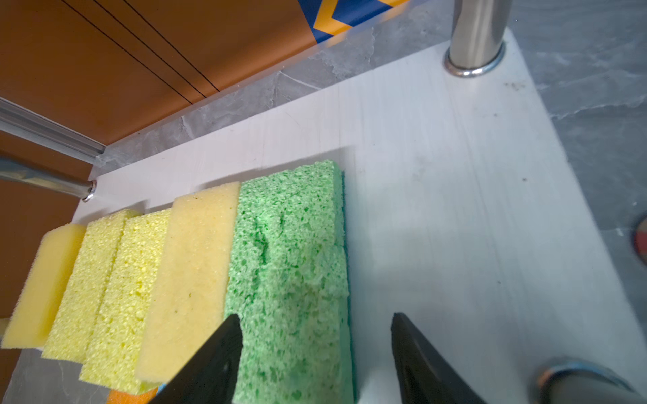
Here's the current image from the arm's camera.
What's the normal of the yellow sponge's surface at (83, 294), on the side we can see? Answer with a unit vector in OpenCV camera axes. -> x=-0.41, y=-0.31, z=-0.86
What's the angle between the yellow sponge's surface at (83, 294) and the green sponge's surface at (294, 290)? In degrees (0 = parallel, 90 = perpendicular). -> 2 degrees
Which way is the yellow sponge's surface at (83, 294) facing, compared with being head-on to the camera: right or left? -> Left
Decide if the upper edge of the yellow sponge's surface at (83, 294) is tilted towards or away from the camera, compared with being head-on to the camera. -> Away
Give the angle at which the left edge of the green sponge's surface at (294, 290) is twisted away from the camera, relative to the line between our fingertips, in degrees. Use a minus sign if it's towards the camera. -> 25
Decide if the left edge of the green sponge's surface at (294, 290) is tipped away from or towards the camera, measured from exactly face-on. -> Away
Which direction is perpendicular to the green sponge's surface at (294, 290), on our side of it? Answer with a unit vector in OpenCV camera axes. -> x=-0.39, y=-0.29, z=-0.87
